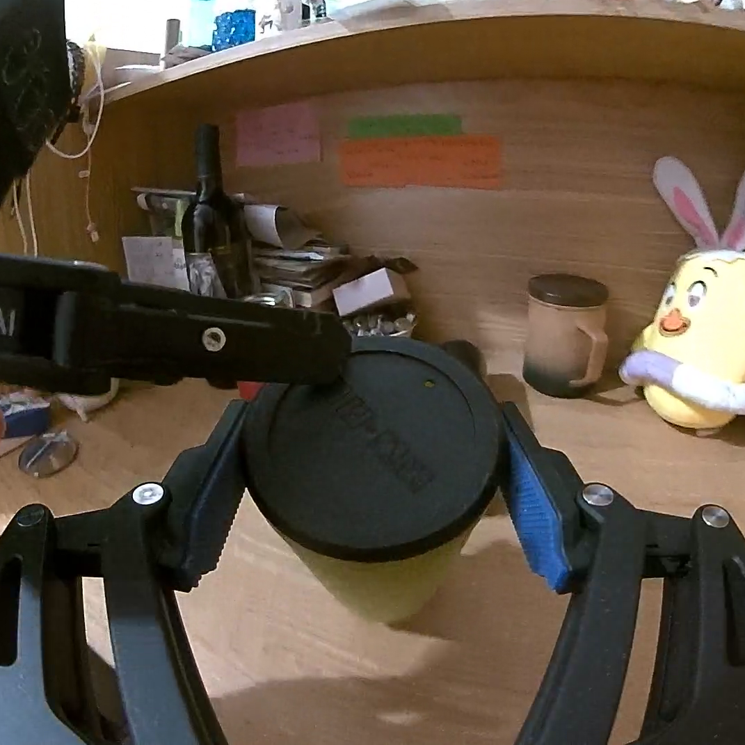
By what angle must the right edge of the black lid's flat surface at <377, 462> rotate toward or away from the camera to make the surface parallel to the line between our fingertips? Turn it away from the camera by 6°
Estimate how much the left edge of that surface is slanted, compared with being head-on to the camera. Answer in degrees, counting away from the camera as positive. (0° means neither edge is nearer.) 5
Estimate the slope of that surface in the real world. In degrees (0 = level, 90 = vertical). 25°
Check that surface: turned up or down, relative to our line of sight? Up
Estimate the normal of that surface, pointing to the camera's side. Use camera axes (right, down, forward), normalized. x=-0.09, y=-0.62, z=-0.78
